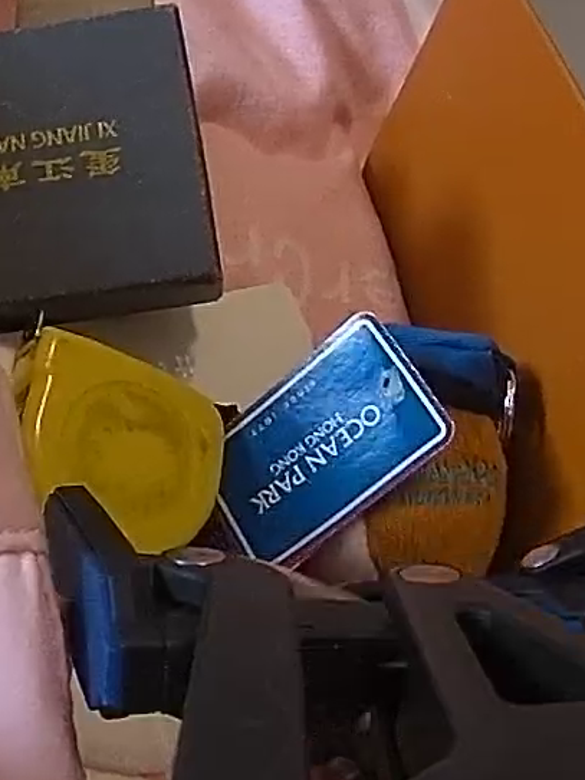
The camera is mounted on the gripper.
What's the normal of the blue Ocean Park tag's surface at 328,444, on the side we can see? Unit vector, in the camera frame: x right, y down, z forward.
(-0.34, -0.28, -0.90)
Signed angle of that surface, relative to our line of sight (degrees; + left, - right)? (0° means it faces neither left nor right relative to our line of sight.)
19
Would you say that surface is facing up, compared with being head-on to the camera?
Yes.
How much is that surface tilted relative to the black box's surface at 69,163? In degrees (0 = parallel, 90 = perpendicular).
26 deg.
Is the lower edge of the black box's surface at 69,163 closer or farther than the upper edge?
Closer.
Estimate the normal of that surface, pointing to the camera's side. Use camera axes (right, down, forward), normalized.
(0.07, -0.13, -0.99)
